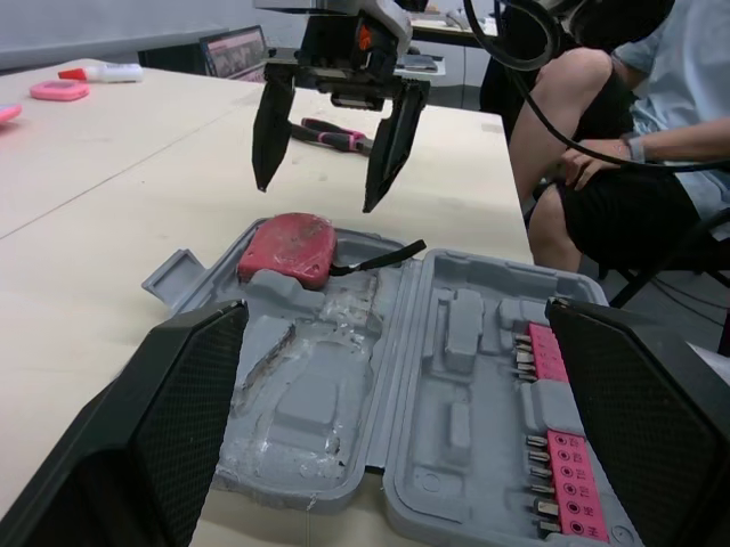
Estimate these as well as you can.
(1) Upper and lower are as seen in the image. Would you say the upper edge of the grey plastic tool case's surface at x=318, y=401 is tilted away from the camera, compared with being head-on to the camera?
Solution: Yes
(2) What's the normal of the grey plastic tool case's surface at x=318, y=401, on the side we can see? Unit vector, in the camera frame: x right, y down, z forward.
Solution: [0.04, -0.83, -0.55]
